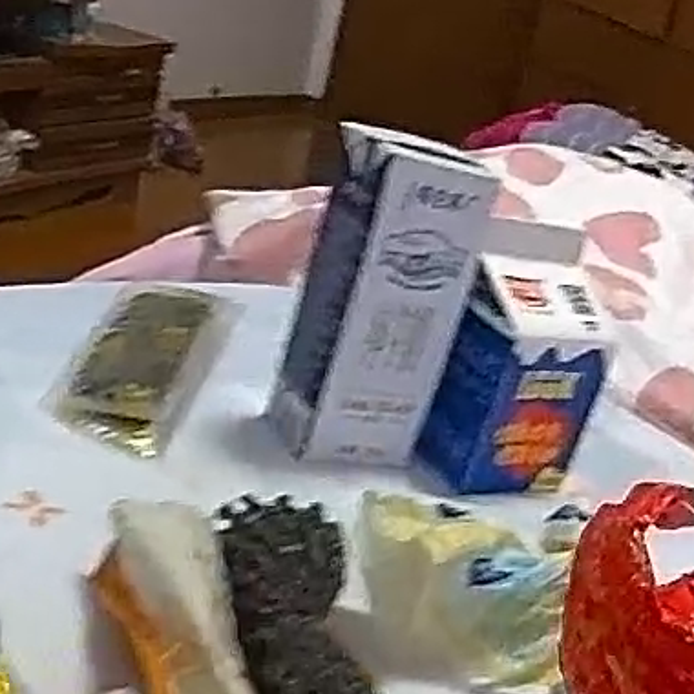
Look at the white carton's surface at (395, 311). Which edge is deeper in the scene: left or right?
Right
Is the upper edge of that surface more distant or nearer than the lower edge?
Nearer
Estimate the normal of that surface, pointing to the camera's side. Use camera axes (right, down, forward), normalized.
x=0.47, y=0.44, z=-0.77
